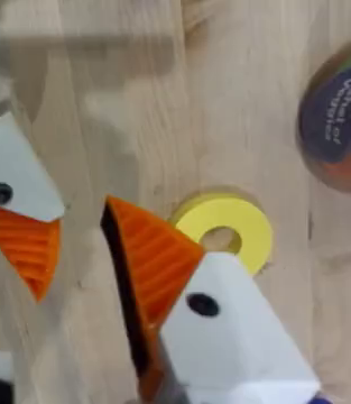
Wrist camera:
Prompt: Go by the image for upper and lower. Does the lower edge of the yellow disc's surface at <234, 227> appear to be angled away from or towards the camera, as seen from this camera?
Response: Away from the camera.

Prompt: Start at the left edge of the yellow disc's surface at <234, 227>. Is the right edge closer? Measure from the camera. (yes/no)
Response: No.

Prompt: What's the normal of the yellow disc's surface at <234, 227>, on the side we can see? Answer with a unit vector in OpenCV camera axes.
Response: x=0.30, y=0.33, z=-0.90

